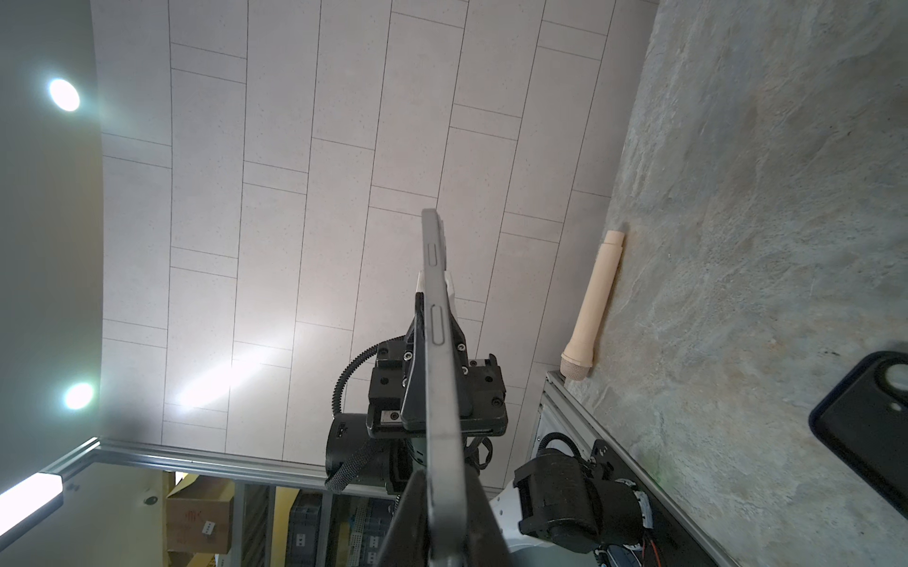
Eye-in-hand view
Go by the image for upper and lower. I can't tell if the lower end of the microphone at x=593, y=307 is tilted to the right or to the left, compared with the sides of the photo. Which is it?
Left.
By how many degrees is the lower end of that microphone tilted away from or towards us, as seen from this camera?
Away by 6 deg.
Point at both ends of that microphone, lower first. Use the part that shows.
x=571, y=380 and x=617, y=230
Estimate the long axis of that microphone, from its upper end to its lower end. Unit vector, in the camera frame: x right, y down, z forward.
[-0.22, 0.97, 0.14]
